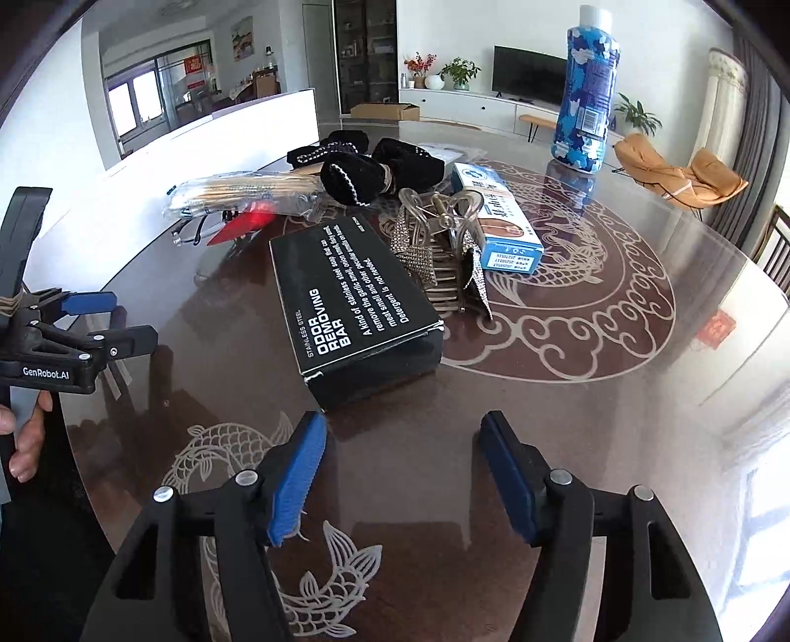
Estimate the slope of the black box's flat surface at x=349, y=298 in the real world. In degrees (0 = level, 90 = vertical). 1°
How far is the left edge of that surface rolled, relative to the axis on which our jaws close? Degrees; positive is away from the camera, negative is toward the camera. 2
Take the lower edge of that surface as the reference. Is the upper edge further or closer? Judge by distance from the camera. Further
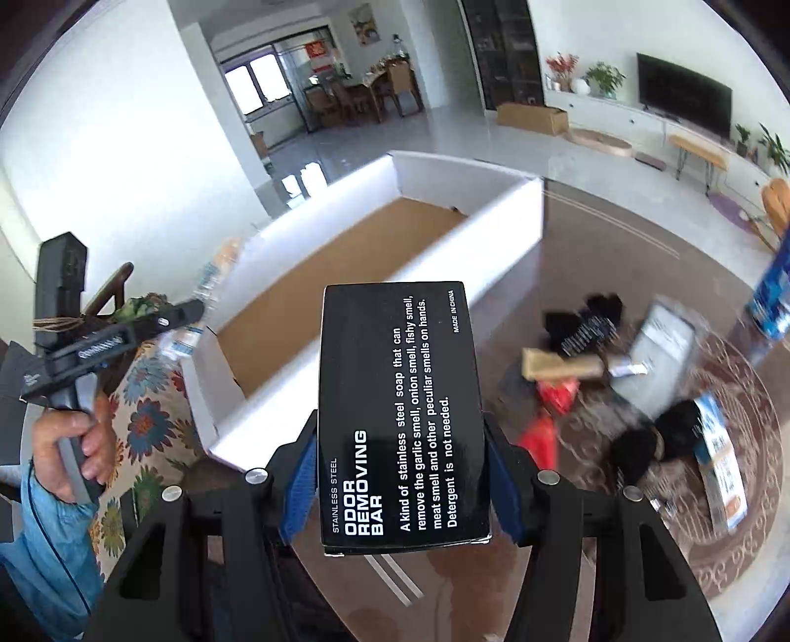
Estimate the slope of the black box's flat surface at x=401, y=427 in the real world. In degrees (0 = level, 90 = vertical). 17°
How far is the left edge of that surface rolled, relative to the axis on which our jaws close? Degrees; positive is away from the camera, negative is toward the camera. 0
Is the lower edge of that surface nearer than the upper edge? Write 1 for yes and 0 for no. 1
